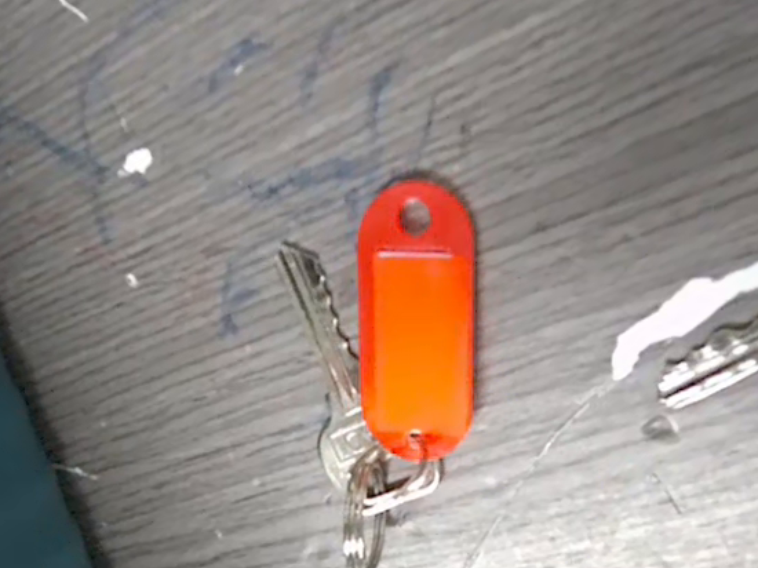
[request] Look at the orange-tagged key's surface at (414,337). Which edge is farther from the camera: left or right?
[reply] The left edge.
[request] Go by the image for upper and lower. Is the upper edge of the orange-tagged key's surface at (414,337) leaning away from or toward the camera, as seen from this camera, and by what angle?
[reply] Toward the camera by 12 deg.
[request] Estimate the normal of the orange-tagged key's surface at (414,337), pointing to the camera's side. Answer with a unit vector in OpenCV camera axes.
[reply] x=-0.34, y=0.16, z=-0.93
